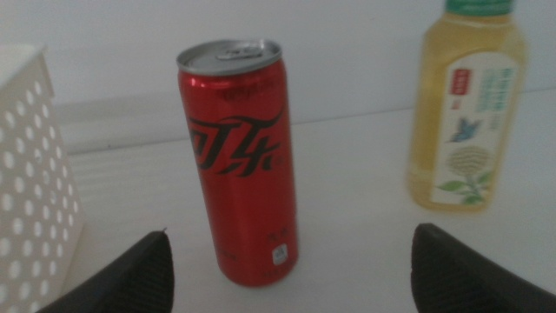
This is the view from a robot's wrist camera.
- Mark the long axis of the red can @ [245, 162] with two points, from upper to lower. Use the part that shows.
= [228, 40] and [263, 284]
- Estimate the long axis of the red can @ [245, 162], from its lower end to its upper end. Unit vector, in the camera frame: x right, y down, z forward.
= x=-0.07, y=-0.81, z=-0.58
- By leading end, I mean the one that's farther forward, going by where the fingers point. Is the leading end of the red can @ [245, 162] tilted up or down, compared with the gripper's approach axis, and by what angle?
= down by 75 deg
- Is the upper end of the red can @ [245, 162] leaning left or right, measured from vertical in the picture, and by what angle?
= left by 8 deg
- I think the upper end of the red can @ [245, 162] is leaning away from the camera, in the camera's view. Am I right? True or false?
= false
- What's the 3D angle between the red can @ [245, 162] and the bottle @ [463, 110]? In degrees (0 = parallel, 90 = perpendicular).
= 7 deg
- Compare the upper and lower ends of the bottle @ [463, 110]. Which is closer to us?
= upper
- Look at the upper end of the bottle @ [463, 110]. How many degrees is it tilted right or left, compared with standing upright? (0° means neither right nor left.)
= left by 5 deg
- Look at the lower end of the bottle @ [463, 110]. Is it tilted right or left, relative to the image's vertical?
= left
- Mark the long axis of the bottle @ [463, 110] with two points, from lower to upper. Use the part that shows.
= [449, 212] and [479, 0]
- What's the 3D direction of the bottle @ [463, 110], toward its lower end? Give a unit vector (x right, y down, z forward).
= x=0.10, y=0.87, z=0.49
